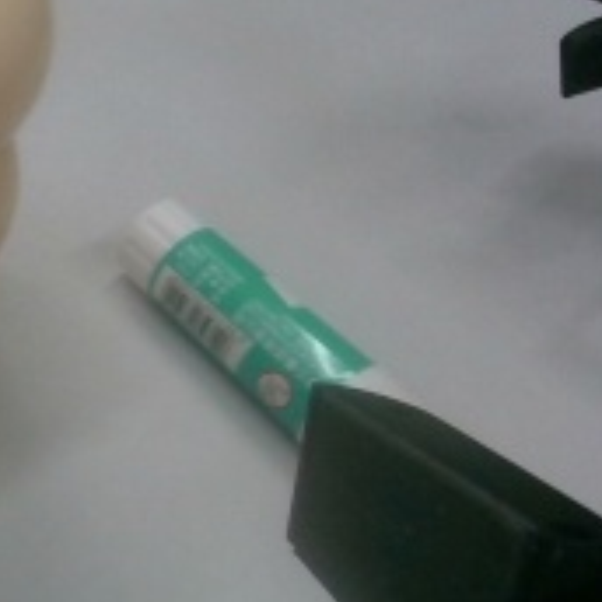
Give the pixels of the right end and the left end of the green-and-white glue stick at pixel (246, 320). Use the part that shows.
(370, 427) and (133, 223)
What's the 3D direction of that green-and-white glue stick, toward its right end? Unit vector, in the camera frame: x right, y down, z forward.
x=0.72, y=0.64, z=-0.28
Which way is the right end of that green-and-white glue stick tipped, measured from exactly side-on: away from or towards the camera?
towards the camera
